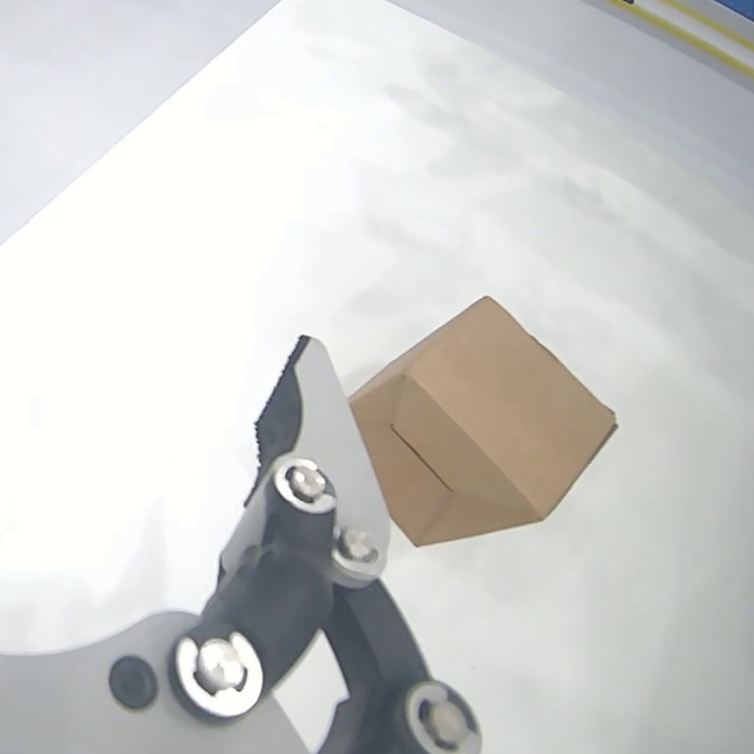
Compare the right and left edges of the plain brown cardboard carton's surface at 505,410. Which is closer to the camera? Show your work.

Normal (right, down, forward): (0.53, -0.41, -0.74)
Result: left

